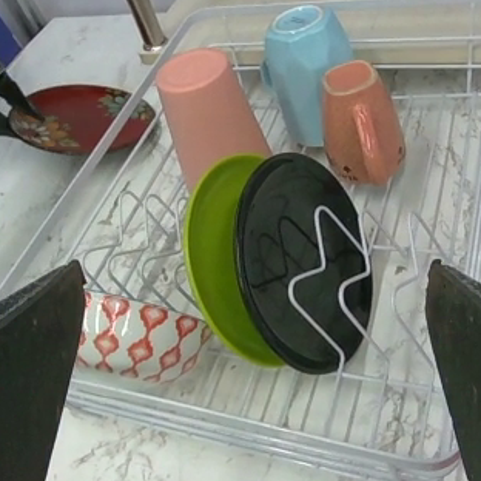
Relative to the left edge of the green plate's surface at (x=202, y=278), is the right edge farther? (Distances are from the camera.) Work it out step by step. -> Normal (right, down, forward): (0.67, -0.24, -0.70)
Result: Yes.
